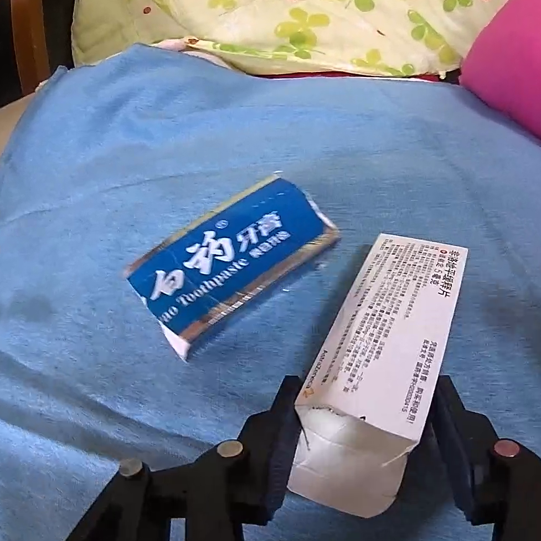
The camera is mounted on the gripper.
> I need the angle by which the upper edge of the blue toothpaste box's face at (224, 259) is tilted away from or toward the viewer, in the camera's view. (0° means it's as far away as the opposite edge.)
34 deg away from the viewer
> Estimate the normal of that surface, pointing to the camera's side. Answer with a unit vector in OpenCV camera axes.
x=-0.08, y=-0.53, z=-0.85
